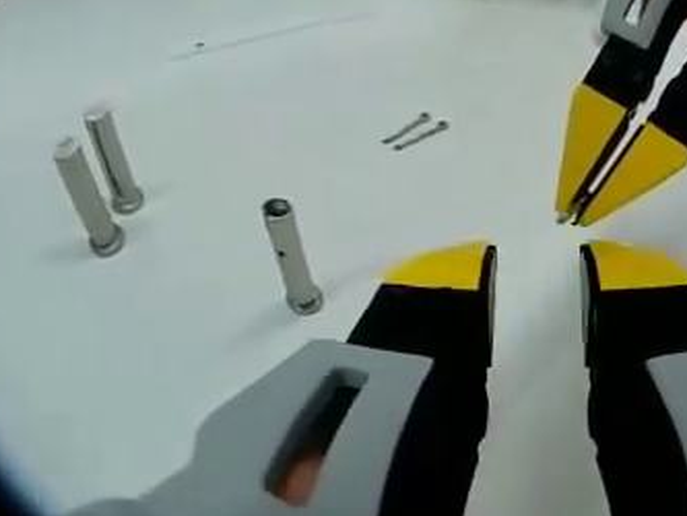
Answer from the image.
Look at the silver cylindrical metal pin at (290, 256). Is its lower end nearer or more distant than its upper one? more distant
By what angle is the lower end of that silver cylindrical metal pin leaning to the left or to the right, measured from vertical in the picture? 17 degrees right
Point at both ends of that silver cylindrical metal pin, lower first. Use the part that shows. (310, 313) and (274, 198)
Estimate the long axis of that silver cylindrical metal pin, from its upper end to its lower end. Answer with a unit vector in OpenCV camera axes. [0.11, 0.66, 0.74]
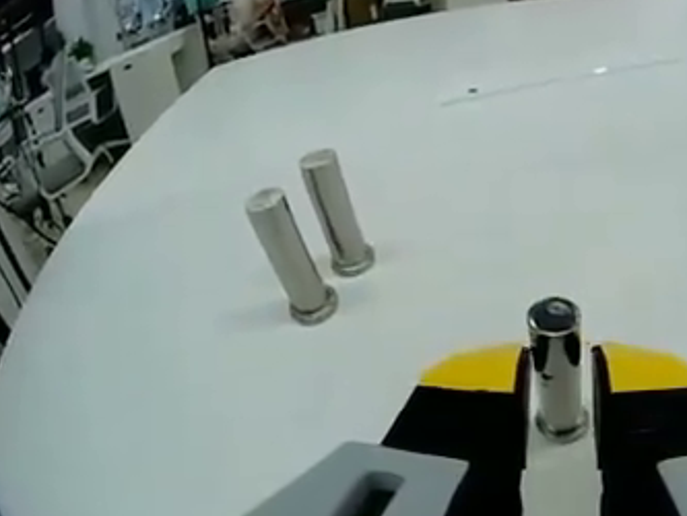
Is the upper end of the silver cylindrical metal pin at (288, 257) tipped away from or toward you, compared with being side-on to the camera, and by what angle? 33 degrees toward
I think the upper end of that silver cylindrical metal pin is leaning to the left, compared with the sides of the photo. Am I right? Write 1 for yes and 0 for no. 1
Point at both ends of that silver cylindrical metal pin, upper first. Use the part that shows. (259, 191) and (323, 320)
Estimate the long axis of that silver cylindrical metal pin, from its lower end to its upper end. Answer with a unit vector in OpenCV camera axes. [-0.33, -0.75, -0.57]
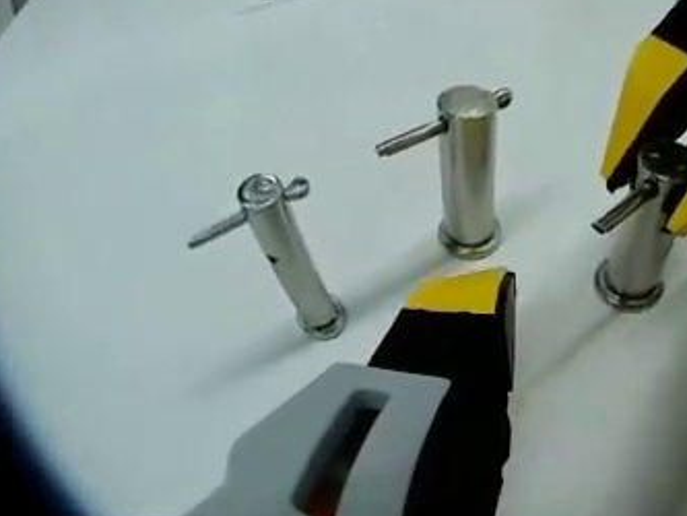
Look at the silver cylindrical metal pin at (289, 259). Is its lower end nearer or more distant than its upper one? more distant
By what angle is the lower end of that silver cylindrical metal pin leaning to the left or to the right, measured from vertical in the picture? 27 degrees right
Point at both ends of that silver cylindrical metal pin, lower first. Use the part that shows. (333, 338) and (252, 175)
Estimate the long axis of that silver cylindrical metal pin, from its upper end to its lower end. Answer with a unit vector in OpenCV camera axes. [0.21, 0.60, 0.77]
